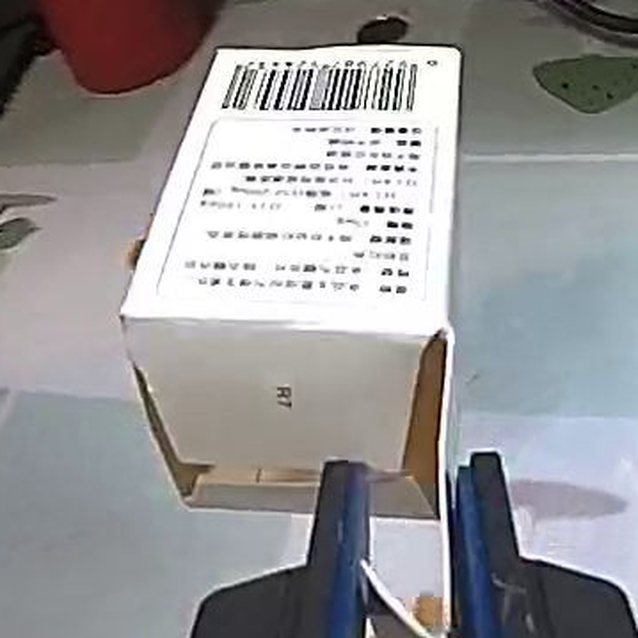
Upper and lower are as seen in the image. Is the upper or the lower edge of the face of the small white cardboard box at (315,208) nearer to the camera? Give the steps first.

Normal (right, down, forward): (-0.09, -0.67, -0.73)
Result: lower

